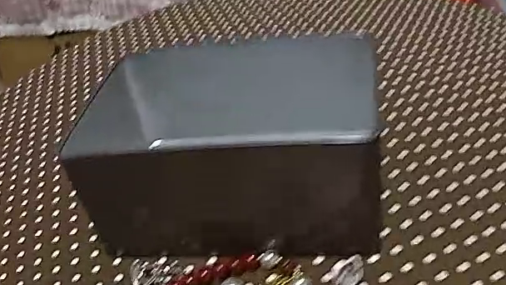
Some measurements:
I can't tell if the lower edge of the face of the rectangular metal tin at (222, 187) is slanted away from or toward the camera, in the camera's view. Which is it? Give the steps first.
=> Normal (right, down, forward): [-0.15, 0.61, -0.78]
Result: Away from the camera
